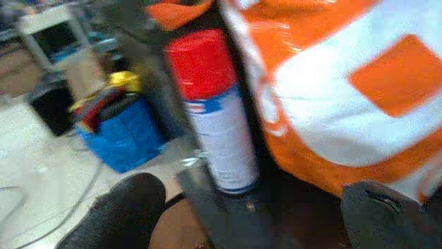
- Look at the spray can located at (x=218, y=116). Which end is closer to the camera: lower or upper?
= upper
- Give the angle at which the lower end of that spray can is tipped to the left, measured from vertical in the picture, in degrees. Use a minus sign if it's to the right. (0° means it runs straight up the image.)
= -17
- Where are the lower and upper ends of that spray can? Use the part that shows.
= (x=241, y=193) and (x=192, y=33)
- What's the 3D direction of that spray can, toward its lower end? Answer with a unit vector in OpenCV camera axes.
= (0.24, 0.79, 0.57)
